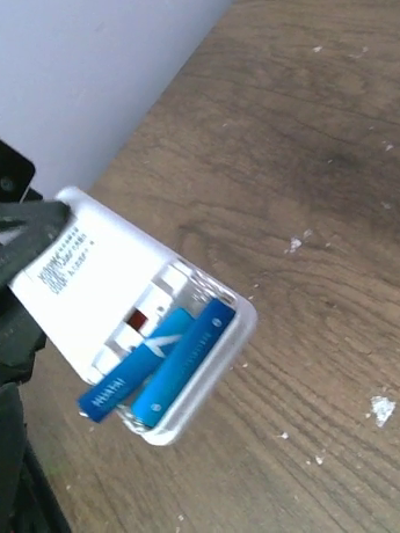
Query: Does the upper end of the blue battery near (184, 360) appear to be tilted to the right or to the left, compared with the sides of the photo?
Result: To the right
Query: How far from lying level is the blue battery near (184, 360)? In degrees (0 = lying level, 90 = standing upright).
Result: 5 degrees
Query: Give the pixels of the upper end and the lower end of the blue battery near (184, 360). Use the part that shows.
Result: (224, 303) and (140, 422)
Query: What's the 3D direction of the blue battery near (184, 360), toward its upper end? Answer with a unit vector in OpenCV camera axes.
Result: x=0.59, y=-0.81, z=0.08
